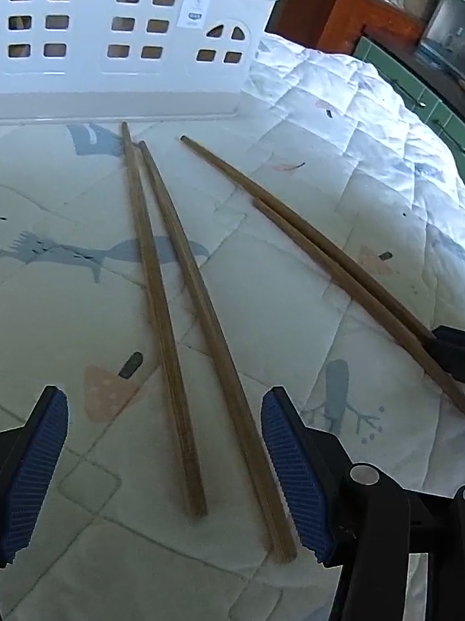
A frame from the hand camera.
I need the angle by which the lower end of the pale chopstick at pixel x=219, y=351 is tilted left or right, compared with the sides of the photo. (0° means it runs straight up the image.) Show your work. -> Ends: lower x=289, y=561; upper x=142, y=142
Result: 19° right
